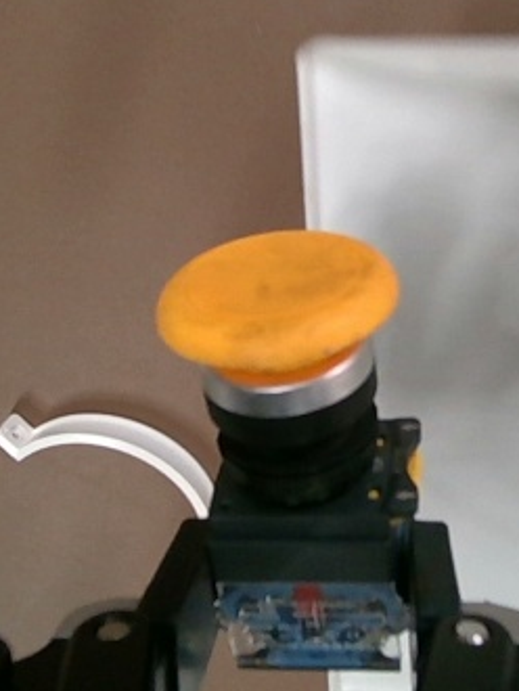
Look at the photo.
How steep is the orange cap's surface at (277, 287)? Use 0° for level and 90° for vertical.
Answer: 84 deg
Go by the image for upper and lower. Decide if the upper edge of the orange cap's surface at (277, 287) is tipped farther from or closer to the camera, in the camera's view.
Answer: farther
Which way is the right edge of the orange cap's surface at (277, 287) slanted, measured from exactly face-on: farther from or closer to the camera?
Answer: closer
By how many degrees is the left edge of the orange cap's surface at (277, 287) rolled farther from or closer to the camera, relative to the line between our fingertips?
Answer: farther by 2 deg
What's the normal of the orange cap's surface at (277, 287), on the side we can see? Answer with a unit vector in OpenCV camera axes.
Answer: (-0.11, -0.81, -0.58)
